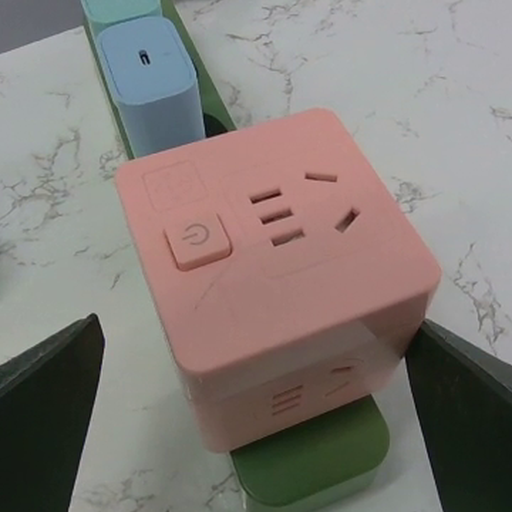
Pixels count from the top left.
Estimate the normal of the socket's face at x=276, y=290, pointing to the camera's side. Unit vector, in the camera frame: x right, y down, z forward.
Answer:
[0.01, -0.54, -0.84]
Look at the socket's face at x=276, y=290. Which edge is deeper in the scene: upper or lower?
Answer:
Upper.
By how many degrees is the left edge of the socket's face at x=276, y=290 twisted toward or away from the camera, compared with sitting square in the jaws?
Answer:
Toward by 1 deg.
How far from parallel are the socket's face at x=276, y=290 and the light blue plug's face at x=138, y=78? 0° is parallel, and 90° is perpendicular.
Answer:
3 deg.
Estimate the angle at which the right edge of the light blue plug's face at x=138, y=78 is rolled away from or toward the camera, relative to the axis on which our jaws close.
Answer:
Toward by 1 deg.
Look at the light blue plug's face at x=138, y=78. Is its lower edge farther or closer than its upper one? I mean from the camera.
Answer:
Closer.
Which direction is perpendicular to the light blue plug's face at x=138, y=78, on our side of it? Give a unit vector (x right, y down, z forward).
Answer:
[-0.02, -0.51, -0.86]
